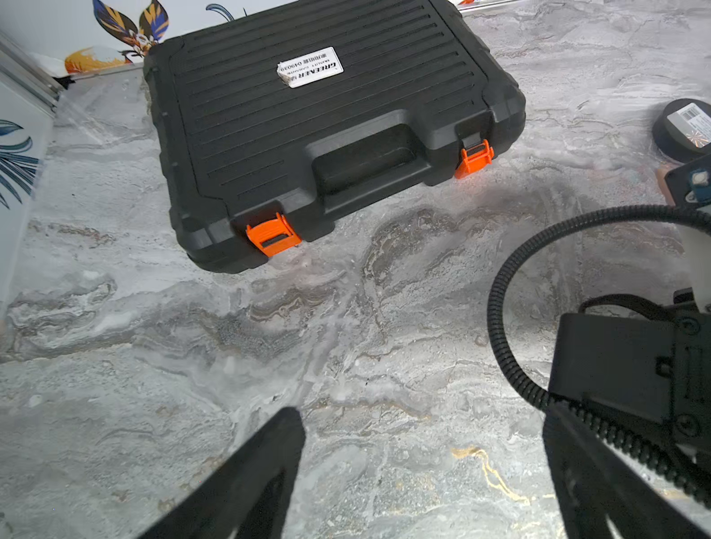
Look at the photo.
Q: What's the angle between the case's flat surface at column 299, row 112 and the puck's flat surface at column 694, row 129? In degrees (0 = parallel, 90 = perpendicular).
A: 1°
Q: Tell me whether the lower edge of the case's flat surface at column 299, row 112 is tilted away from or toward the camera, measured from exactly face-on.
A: Toward the camera
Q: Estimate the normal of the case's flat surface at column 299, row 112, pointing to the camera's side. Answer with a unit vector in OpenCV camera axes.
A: [-0.20, -0.34, -0.92]
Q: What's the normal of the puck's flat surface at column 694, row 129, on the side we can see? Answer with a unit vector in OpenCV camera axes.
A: [-0.21, -0.35, -0.91]
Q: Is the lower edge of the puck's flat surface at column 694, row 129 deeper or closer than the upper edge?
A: Closer
